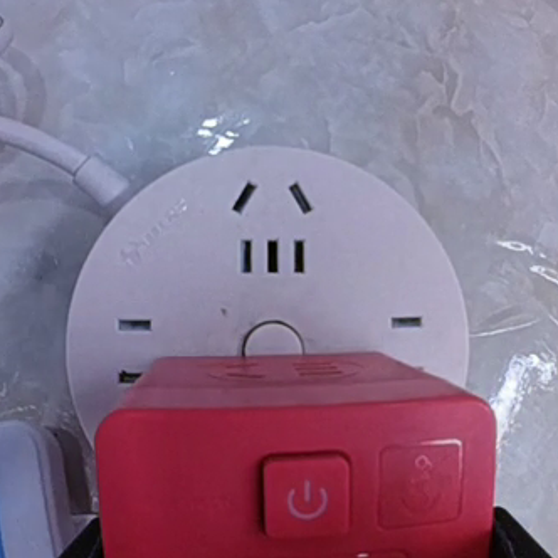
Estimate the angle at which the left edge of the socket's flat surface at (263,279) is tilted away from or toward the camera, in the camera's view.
toward the camera by 4 deg
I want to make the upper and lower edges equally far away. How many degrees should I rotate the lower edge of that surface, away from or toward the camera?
turn it away from the camera by 5 deg
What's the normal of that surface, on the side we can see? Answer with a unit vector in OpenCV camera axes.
x=0.10, y=-0.08, z=-0.99
